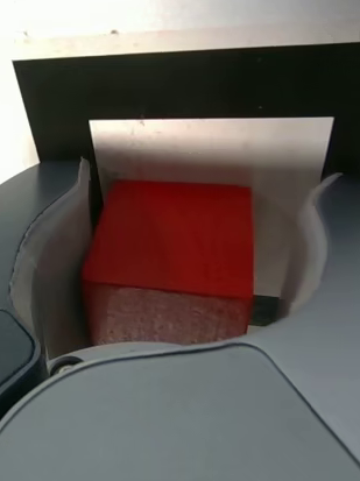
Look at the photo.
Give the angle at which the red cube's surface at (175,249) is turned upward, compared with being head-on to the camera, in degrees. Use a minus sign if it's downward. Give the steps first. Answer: Normal (right, down, forward): [0.01, -0.63, -0.78]
Result: 38
